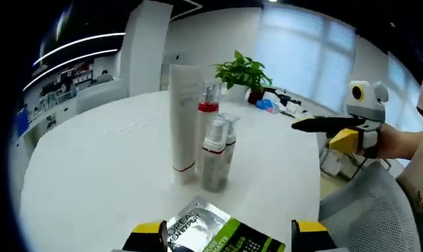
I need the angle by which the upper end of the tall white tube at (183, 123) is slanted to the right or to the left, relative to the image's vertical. right by 2°
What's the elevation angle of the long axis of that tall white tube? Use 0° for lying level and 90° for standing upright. 88°
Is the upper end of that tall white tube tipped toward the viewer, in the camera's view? yes
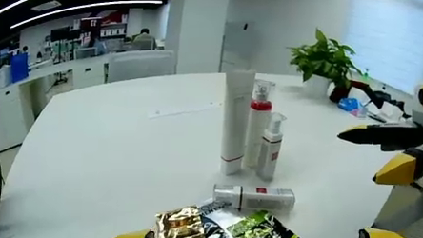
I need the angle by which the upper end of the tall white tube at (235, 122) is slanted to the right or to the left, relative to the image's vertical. right by 4°
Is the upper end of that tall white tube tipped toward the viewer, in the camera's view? yes
